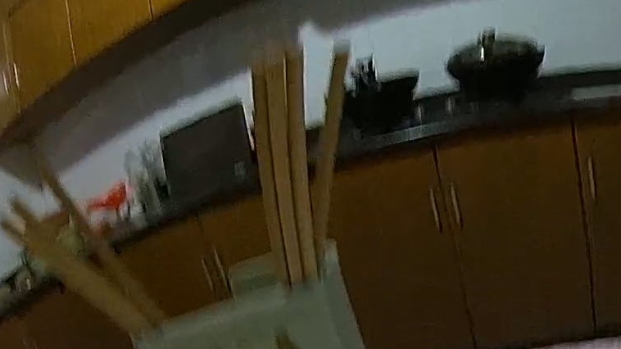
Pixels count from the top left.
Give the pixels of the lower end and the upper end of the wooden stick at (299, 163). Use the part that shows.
(311, 281) and (294, 46)
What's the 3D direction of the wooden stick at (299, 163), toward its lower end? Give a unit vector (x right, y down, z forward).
[0.08, 0.84, 0.53]
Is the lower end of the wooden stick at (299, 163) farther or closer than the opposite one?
Farther
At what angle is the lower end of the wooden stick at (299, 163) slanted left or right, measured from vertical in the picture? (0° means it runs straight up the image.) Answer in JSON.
{"direction": "right", "degrees": 4}
